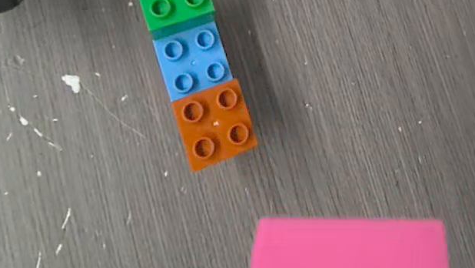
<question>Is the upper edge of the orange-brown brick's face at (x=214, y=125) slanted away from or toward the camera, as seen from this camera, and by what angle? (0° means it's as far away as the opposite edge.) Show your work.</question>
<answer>Normal (right, down, forward): x=0.09, y=-0.07, z=-0.99
Result: 5° away from the camera.</answer>
